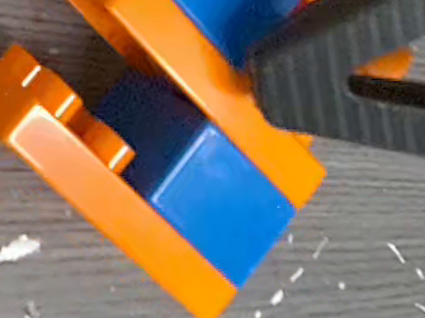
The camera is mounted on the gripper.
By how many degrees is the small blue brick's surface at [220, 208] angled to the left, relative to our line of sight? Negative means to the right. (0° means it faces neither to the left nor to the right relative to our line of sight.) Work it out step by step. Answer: Normal (right, down, forward): x=0.59, y=0.30, z=-0.75
Result: -39
